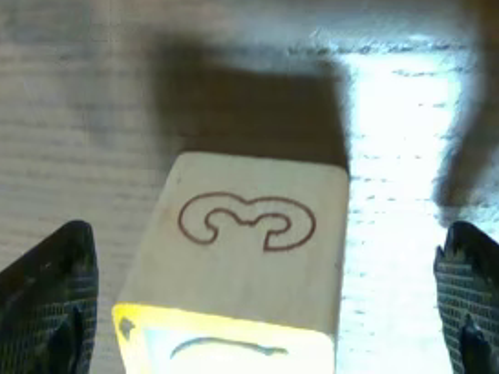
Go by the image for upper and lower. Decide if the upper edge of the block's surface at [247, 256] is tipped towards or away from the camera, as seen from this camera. away
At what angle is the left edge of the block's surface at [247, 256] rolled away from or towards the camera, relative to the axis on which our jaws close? away by 4°
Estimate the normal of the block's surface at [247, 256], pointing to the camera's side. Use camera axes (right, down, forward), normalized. x=-0.08, y=-0.65, z=-0.76
